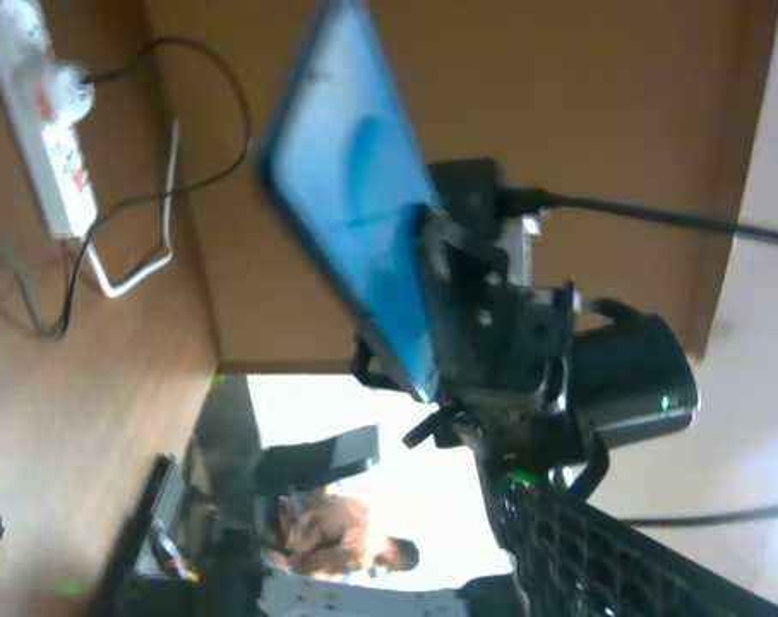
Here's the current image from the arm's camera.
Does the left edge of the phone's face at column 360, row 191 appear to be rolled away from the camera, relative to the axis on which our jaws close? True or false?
False
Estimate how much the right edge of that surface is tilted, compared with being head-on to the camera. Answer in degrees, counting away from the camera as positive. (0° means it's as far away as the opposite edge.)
65
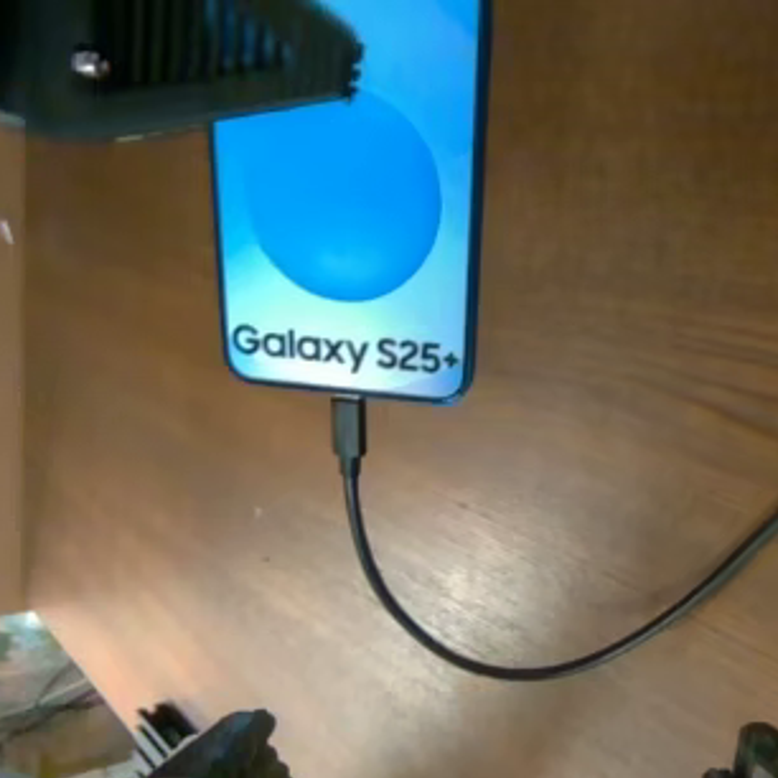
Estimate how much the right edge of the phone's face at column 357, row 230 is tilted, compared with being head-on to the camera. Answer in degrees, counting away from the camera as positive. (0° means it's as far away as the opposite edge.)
-18
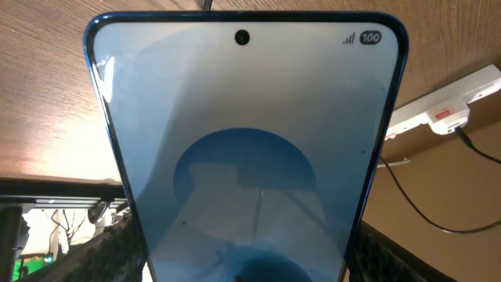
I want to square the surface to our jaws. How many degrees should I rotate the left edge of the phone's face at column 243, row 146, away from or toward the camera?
Turn it 1 degree toward the camera
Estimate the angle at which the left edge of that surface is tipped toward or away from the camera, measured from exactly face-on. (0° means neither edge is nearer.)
3 degrees away
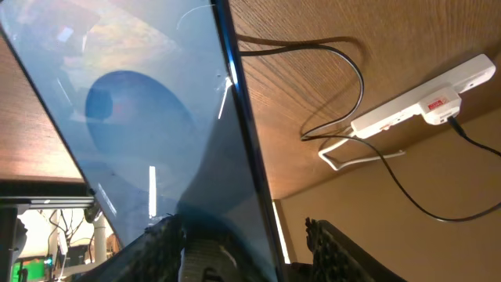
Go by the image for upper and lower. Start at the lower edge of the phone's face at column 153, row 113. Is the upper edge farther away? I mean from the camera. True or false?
False
